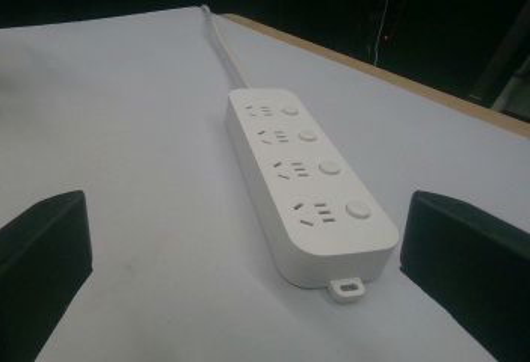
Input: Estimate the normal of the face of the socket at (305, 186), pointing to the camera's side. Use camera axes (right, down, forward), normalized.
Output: x=0.17, y=-0.76, z=-0.63
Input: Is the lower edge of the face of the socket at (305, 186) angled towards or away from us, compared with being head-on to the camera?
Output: Towards.
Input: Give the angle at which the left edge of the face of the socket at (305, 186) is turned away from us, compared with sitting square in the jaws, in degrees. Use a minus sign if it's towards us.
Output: -3
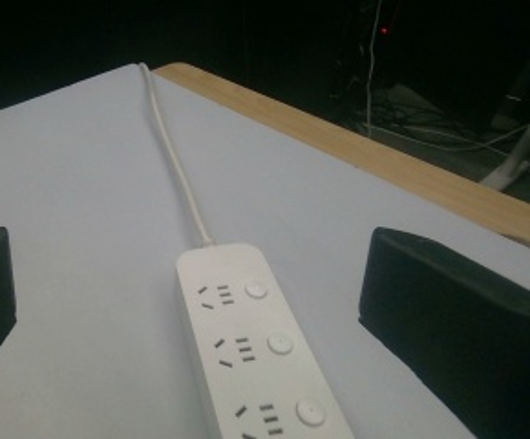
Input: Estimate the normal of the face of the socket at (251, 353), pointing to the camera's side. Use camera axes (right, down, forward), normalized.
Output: x=0.15, y=-0.73, z=-0.66
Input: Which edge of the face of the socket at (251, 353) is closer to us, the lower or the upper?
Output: Lower.
